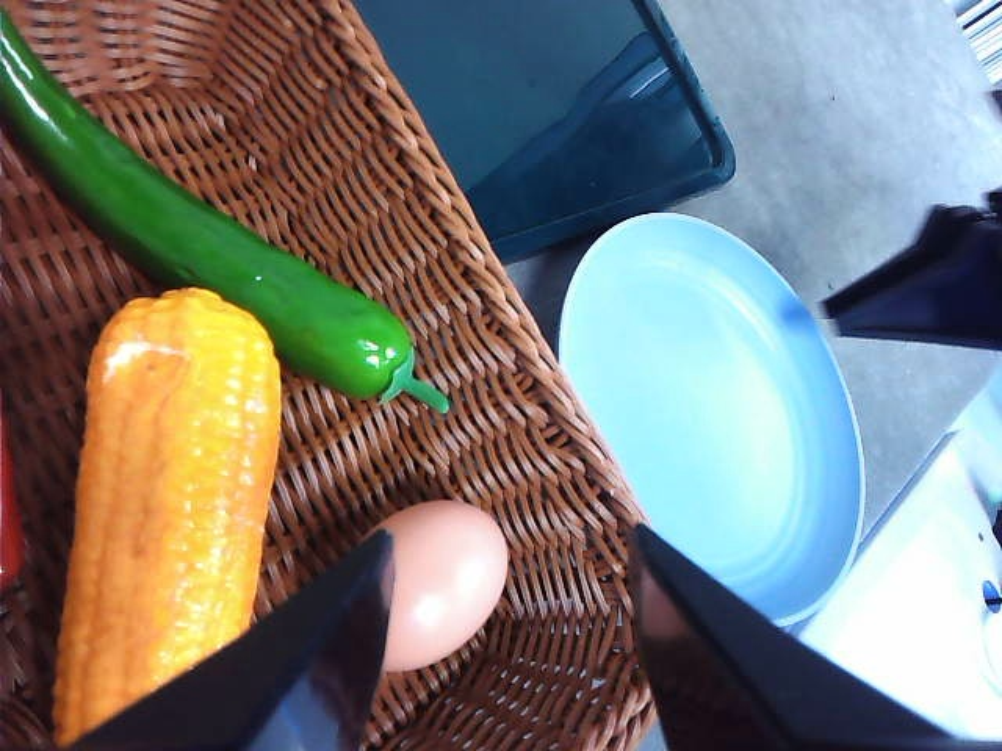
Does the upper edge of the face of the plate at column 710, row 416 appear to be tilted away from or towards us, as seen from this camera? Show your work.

Normal (right, down, forward): [0.51, -0.31, -0.80]
Result: away from us

